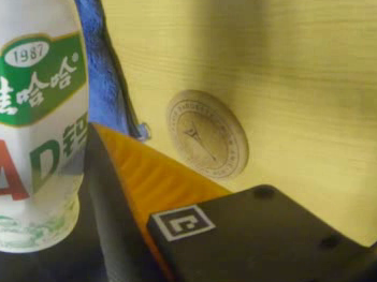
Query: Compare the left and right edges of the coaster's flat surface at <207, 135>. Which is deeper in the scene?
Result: left
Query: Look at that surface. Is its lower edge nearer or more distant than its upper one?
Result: more distant
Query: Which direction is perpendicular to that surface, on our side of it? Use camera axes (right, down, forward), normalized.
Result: x=-0.71, y=0.46, z=-0.54
